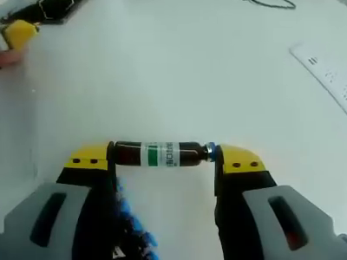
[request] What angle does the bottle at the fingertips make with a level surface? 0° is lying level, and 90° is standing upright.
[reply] 4°
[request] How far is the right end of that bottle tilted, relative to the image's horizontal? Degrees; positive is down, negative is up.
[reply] 0
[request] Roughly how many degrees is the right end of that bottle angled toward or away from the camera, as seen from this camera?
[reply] 3° away from the camera
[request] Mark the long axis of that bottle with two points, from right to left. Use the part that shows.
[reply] x=215, y=152 and x=110, y=152
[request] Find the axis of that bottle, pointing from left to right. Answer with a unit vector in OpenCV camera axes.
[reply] x=0.99, y=0.00, z=0.10
